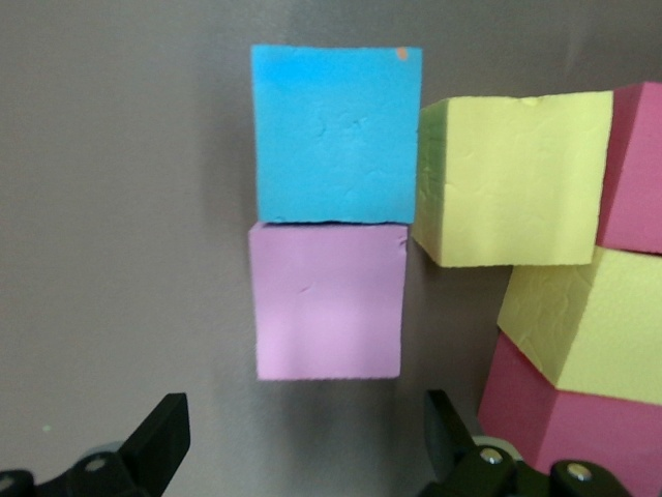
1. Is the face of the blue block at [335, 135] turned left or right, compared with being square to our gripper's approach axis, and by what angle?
0°
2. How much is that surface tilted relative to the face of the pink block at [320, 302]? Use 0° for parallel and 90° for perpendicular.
1°
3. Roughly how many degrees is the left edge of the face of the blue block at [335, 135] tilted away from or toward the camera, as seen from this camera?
1° toward
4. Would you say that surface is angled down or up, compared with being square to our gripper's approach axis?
Down
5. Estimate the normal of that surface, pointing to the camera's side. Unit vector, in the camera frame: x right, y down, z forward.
[0.01, 0.26, -0.97]
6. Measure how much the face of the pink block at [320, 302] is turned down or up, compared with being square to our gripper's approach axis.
8° down
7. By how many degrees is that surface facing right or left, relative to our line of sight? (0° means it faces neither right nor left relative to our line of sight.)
2° left
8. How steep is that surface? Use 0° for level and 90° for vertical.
0°
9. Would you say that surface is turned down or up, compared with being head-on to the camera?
Down
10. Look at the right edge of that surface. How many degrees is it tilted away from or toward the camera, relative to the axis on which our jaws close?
1° toward
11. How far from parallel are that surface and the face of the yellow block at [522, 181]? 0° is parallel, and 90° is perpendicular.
1°
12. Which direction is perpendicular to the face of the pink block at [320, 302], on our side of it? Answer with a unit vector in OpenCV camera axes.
[-0.01, 0.25, -0.97]
